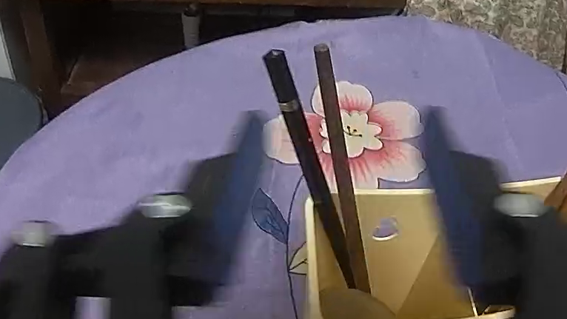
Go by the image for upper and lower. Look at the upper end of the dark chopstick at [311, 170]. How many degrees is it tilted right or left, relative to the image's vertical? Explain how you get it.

Ends: upper [272, 50]; lower [355, 287]
Result: 19° left

